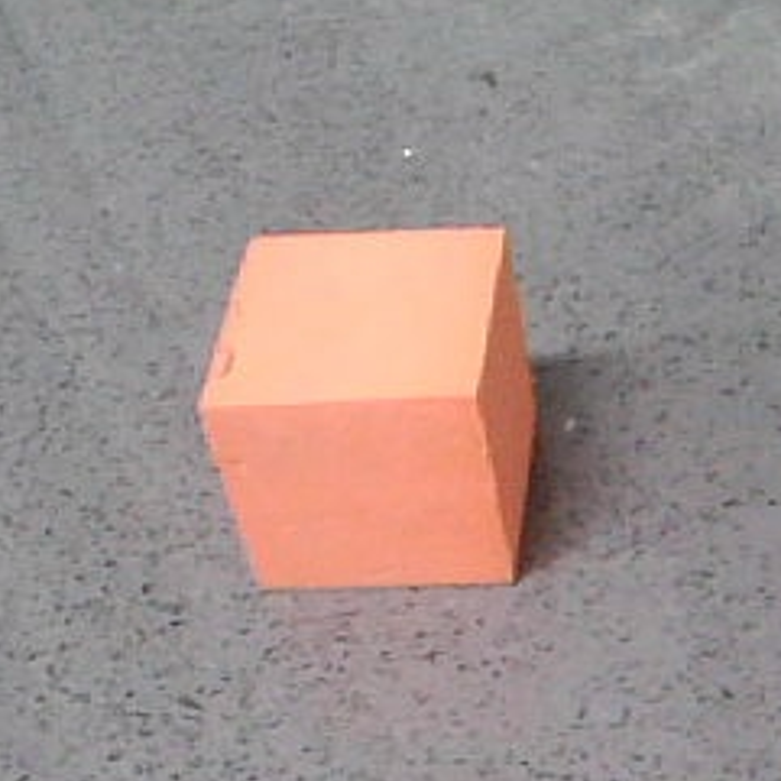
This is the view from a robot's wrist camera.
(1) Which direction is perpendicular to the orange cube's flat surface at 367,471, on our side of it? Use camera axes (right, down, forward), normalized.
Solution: (-0.13, 0.67, -0.73)
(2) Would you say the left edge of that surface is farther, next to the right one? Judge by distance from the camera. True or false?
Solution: True
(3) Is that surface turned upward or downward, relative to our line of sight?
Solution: Downward
